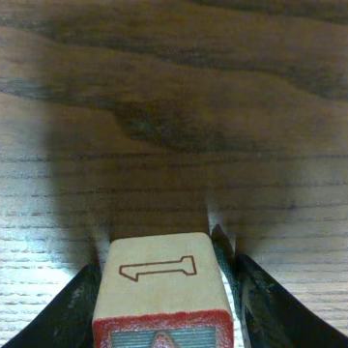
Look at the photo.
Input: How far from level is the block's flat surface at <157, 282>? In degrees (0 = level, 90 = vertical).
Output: 86 degrees
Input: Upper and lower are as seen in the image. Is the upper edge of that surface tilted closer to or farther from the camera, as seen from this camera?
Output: farther
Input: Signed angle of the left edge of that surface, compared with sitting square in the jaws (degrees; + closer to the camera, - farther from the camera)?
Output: -6
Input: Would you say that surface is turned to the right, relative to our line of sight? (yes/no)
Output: no
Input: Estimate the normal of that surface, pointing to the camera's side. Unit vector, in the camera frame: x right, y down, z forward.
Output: (-0.08, -0.90, -0.42)
